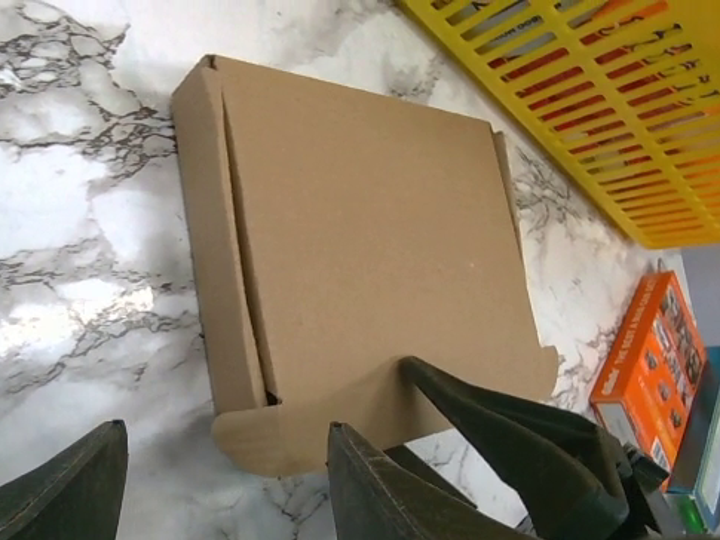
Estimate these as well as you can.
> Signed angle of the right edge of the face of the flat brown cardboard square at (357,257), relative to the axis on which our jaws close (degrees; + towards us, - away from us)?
-35
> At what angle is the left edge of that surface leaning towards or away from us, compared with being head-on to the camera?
47 deg towards
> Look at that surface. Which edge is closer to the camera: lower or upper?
lower
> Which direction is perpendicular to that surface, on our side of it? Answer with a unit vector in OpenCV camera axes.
x=0.71, y=-0.24, z=-0.67
